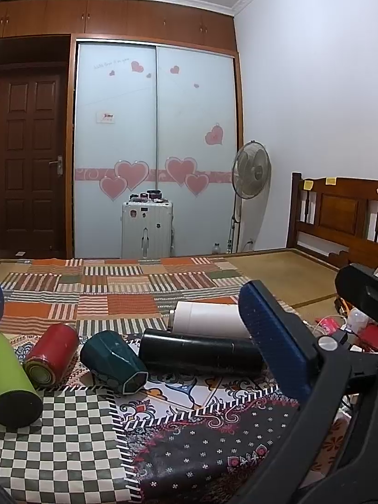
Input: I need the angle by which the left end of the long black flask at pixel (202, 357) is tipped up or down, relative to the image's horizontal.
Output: 3 degrees up
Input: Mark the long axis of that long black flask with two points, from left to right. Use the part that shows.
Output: (138, 351) and (265, 357)
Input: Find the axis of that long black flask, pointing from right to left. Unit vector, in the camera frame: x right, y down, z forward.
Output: x=-1.00, y=-0.03, z=0.09
